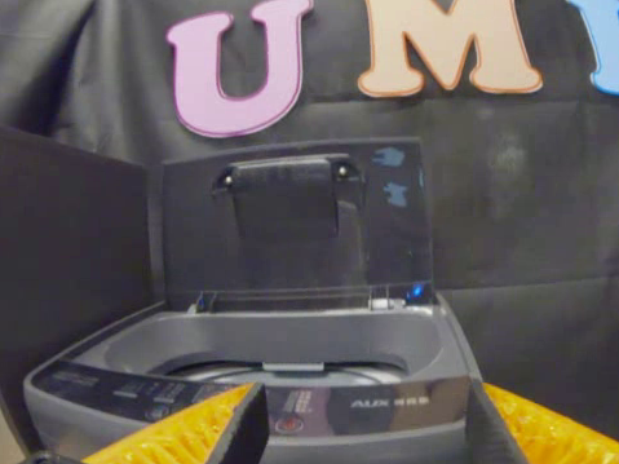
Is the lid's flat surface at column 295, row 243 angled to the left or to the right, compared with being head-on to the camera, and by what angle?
14° to the left
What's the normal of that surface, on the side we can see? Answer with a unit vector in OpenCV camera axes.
x=-0.21, y=-0.02, z=-0.98
